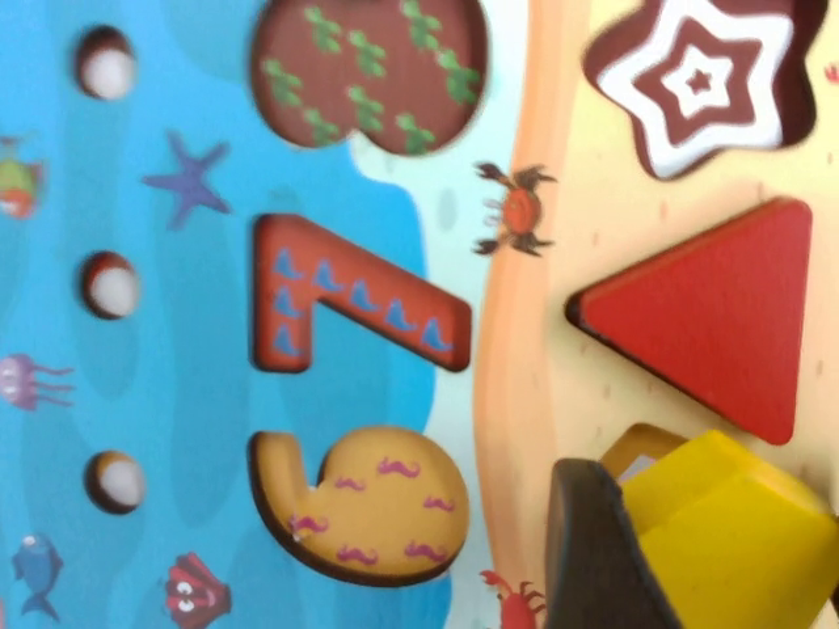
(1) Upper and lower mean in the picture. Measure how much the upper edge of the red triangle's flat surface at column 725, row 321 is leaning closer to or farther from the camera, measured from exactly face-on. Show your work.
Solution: Normal (right, down, forward): [-0.13, 0.13, -0.98]
Result: closer to the camera by 8 deg
